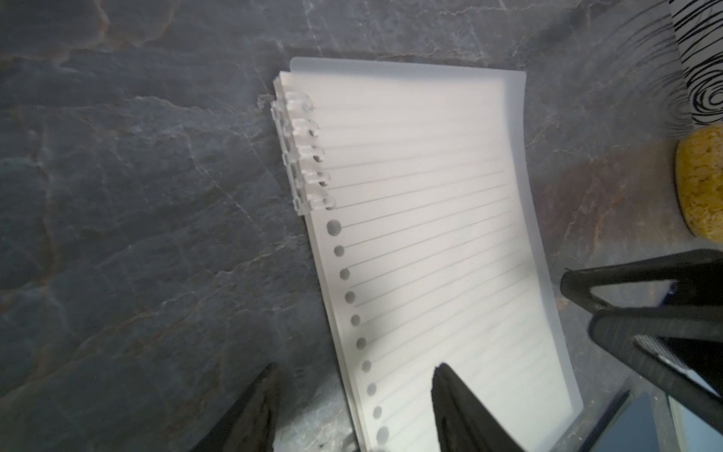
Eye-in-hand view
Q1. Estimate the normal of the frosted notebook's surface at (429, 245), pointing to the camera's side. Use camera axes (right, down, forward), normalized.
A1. (0.44, -0.10, -0.89)

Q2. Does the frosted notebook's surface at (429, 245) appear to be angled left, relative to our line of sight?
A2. Nope.

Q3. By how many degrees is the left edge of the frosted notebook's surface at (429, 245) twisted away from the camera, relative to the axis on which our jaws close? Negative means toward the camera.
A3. -26

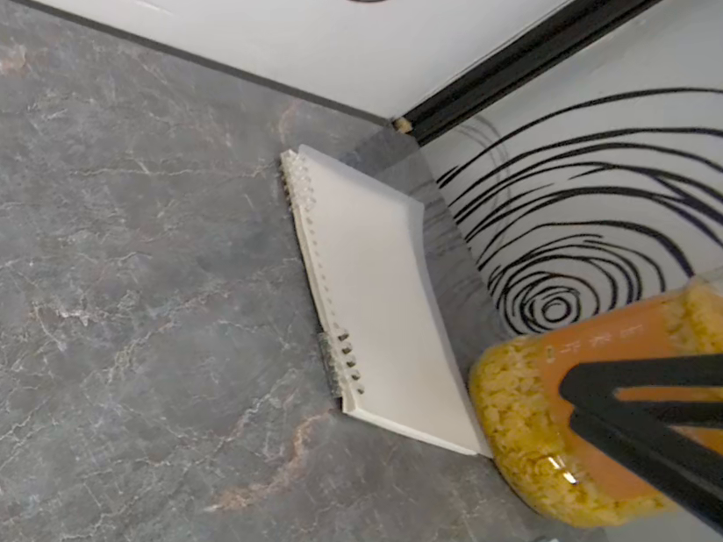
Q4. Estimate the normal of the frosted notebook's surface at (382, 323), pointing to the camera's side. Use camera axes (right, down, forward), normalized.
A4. (0.82, -0.42, -0.39)

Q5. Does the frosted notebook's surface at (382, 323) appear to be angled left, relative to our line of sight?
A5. Nope.

